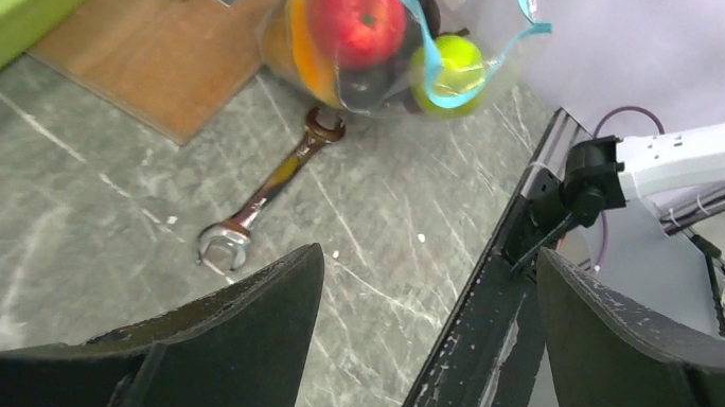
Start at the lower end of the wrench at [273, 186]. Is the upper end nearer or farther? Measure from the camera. farther
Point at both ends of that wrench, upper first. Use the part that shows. [337, 112] and [204, 266]
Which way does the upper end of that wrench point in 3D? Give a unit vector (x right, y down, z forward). [0.42, -0.67, 0.61]
